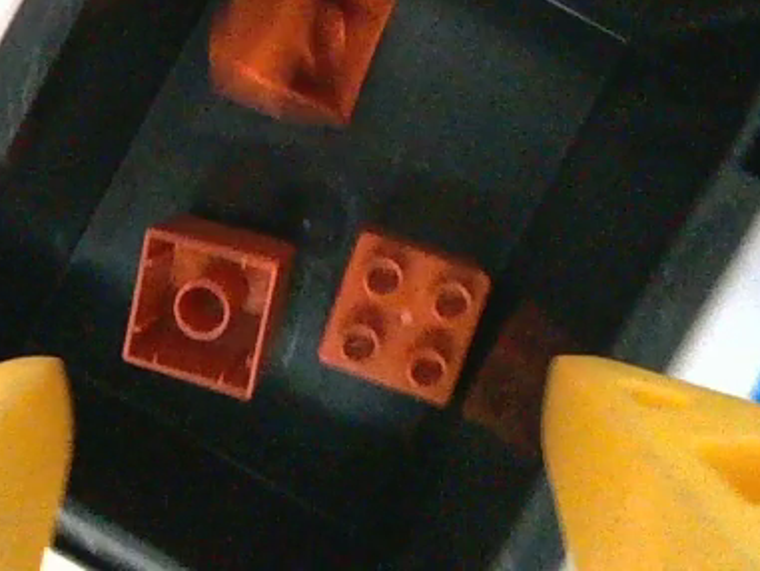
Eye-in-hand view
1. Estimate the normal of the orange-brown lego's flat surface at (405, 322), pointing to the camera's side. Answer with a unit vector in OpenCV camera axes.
(0.04, 0.17, -0.98)
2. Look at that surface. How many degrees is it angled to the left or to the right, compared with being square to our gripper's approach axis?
3° to the left.
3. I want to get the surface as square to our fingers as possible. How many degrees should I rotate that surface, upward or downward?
Turn it 29° downward.
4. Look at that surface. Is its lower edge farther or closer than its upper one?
Farther.
